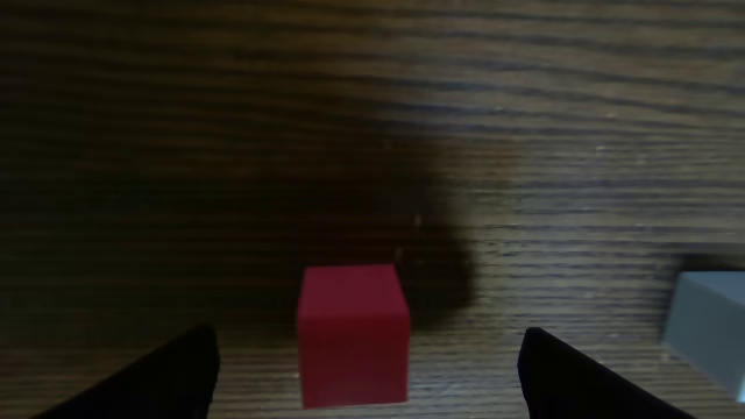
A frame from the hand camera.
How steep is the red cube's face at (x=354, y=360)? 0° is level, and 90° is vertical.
4 deg.
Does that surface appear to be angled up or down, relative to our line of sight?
Down.
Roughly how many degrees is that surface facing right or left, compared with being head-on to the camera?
2 deg right.
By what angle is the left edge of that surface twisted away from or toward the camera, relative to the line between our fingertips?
7 deg toward the camera.
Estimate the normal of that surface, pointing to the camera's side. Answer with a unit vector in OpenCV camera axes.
(0.08, 0.17, -0.98)
